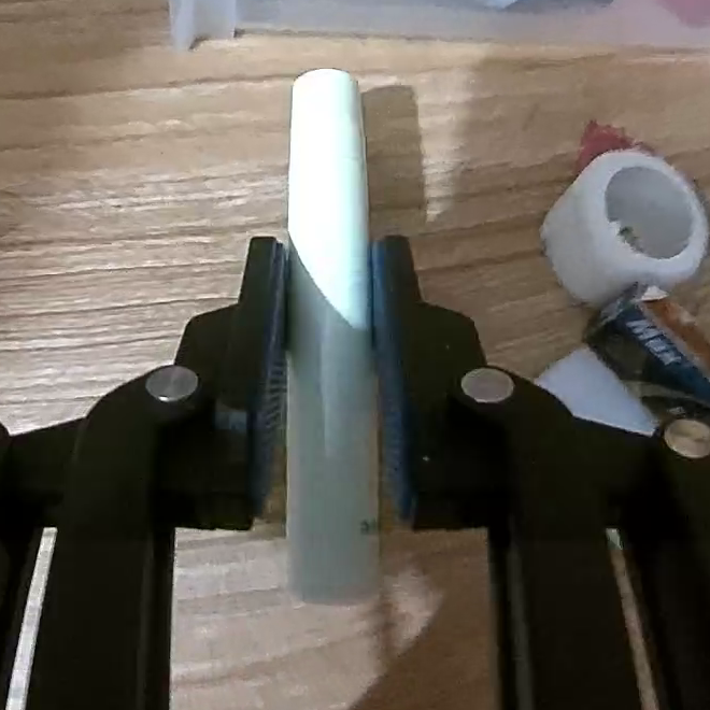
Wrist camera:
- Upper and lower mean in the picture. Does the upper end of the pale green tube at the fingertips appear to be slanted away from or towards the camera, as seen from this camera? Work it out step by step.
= Ends: upper (x=329, y=69); lower (x=330, y=602)
Axis, lower to upper (right, down, forward): x=-0.02, y=-0.97, z=0.25
Result: away from the camera
